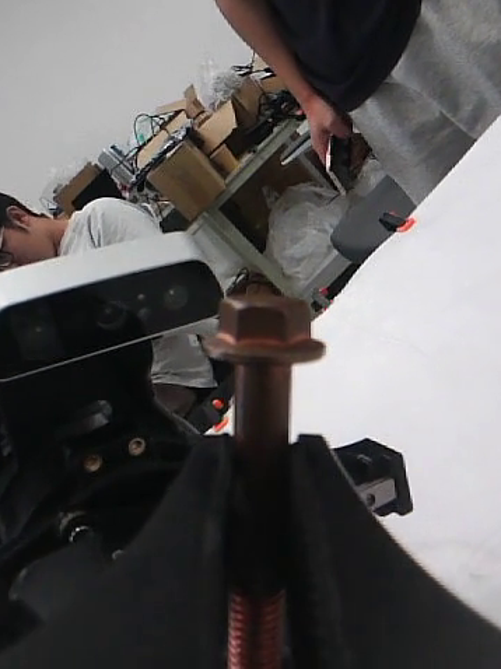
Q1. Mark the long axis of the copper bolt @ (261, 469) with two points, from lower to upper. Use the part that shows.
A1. (255, 668) and (267, 295)

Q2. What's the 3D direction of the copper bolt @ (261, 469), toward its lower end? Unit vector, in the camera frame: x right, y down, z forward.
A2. x=-0.03, y=1.00, z=0.08

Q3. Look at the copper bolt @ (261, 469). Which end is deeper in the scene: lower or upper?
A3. The lower end.

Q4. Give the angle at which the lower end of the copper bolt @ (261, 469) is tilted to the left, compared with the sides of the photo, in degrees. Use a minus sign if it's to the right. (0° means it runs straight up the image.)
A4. 2

